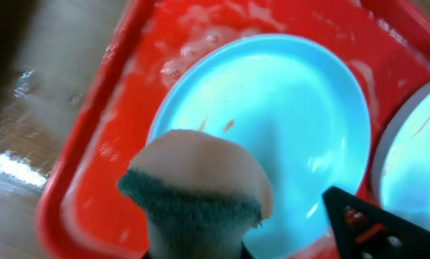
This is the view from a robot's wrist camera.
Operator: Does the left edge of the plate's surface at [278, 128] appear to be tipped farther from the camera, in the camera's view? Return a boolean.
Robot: False
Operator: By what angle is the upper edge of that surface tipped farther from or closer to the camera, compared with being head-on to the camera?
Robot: 15° closer.
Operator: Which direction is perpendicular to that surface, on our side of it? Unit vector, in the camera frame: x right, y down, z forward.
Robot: x=0.26, y=0.23, z=-0.94
